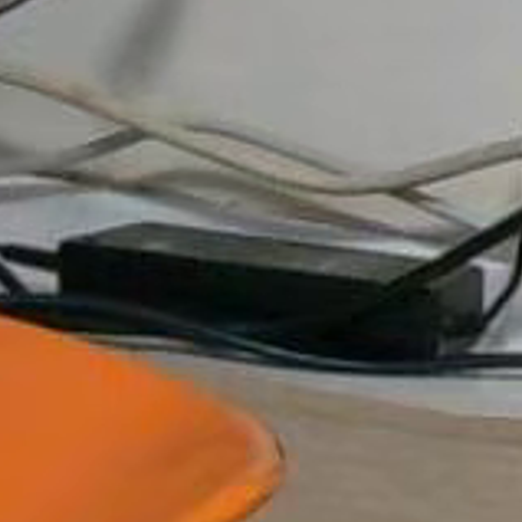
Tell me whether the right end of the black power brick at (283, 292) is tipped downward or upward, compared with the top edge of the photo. Downward.
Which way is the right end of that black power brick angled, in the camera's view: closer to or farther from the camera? Closer to the camera.
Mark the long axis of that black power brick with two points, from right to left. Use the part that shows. (477, 333) and (60, 246)
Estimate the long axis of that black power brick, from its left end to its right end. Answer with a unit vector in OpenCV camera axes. [0.87, 0.19, -0.46]
